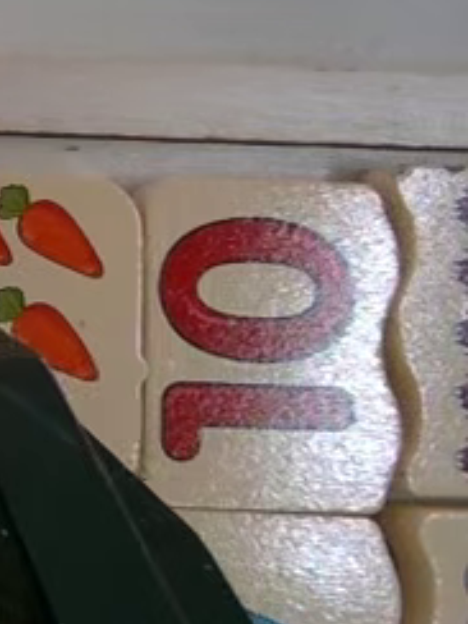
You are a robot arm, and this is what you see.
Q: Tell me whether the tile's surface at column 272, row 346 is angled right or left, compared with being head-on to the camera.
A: Right
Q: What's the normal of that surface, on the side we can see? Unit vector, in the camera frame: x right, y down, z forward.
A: [0.46, -0.02, -0.89]
